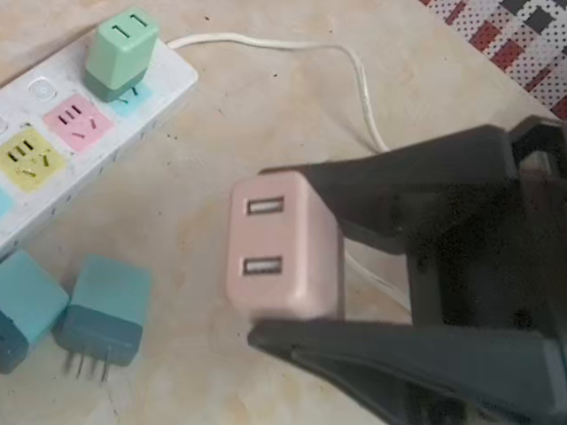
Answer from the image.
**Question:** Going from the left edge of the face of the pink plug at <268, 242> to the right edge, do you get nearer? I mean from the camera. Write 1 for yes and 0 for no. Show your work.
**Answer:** Normal (right, down, forward): (-0.36, -0.38, -0.85)
Result: 1

